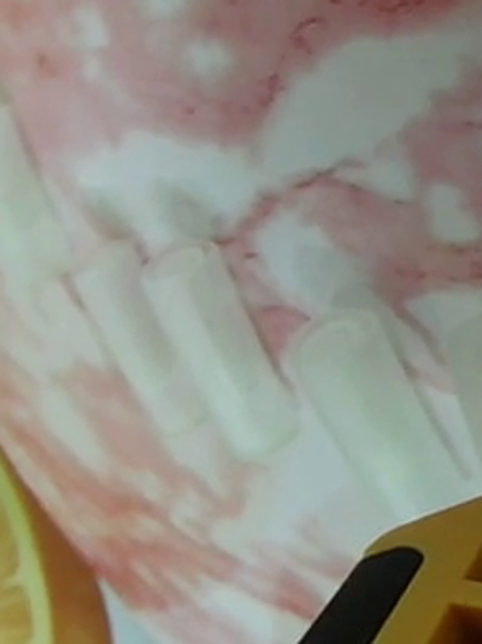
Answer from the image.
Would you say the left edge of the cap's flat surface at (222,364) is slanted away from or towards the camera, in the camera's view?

Away.

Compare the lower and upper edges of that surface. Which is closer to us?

Upper.

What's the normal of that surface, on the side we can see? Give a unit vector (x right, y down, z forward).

(-0.47, 0.60, -0.64)

